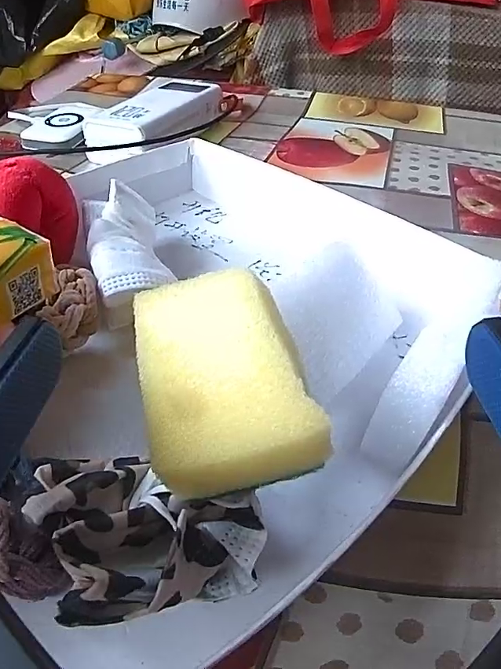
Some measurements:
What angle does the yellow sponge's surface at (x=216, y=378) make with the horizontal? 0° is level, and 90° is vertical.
16°
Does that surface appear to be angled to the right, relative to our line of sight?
Nope
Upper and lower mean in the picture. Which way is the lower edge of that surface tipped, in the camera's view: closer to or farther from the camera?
Closer to the camera
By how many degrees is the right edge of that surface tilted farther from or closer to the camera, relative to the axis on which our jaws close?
Closer to the camera by 9°
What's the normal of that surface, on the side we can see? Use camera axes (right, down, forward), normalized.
(-0.17, -0.53, -0.83)
